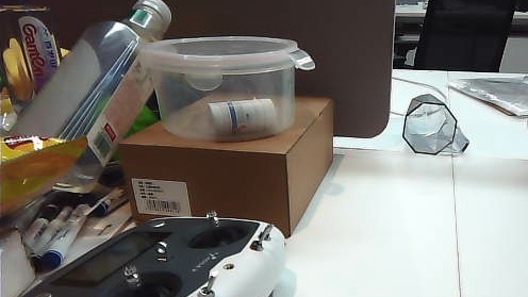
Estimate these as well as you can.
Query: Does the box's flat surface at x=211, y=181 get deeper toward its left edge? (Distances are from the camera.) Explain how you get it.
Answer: Normal (right, down, forward): x=-0.30, y=0.31, z=-0.90
Result: yes
